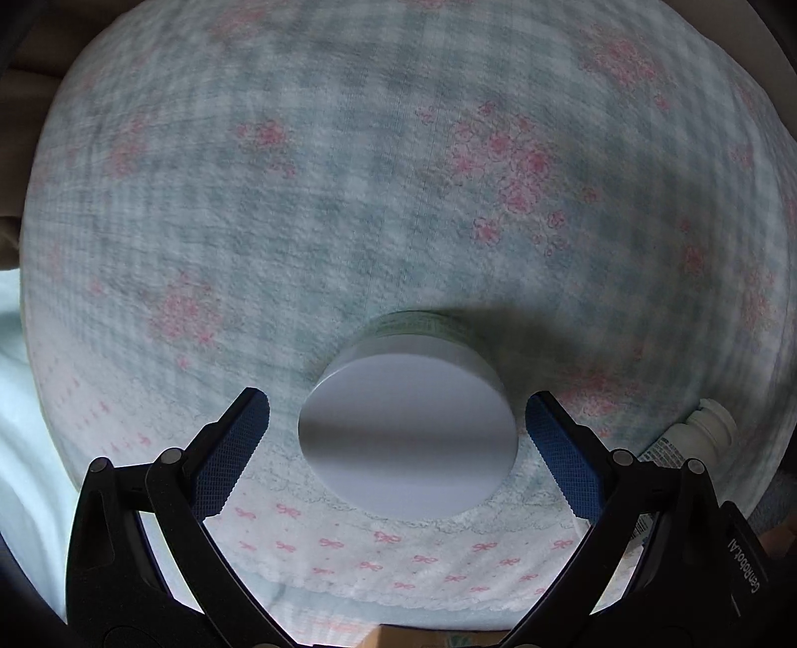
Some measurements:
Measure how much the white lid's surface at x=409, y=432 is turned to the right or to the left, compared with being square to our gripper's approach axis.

6 degrees to the left.

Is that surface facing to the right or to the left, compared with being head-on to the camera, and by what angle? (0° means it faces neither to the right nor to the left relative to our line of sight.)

5 degrees to the left.

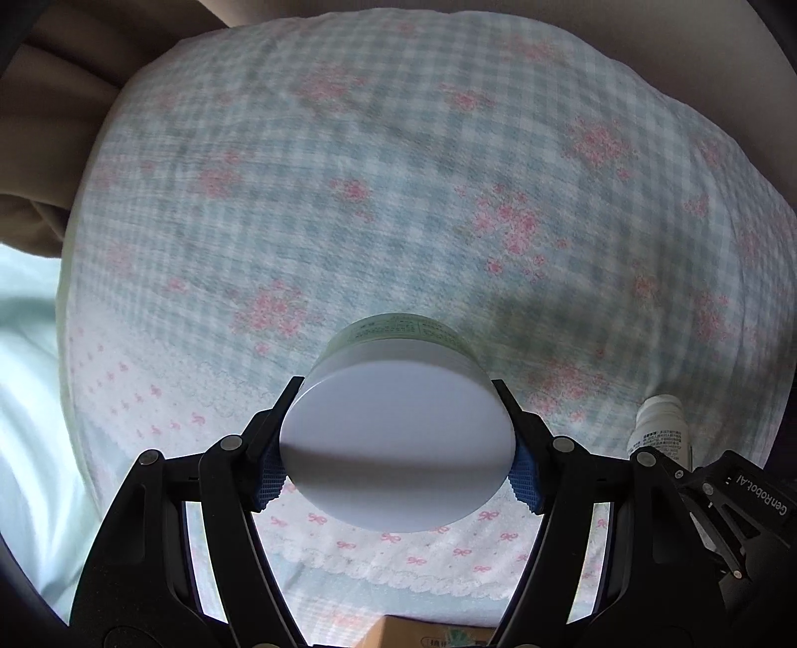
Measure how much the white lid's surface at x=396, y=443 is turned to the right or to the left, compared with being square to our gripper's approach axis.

2 degrees to the left.

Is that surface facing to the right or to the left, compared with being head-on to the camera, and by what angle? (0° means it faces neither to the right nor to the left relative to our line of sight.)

2 degrees to the left.

